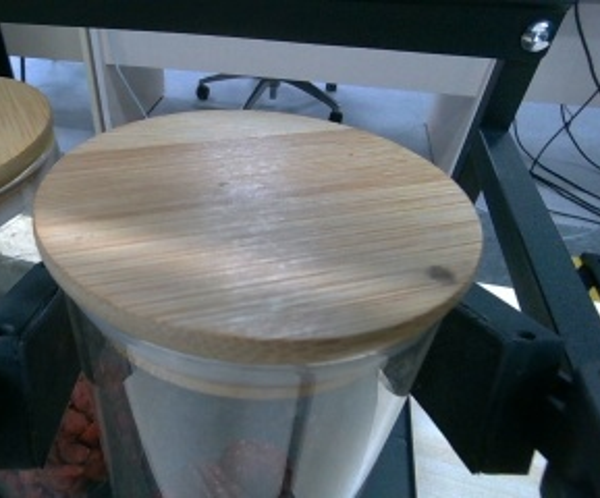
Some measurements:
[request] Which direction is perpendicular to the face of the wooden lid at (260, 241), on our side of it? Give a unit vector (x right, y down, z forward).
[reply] x=0.16, y=-0.75, z=-0.64
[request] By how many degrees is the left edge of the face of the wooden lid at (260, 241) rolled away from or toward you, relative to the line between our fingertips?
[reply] 0°
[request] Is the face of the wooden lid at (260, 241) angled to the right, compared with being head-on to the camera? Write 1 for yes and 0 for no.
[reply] 1
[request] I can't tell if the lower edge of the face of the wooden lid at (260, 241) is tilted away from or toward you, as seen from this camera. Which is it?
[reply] toward
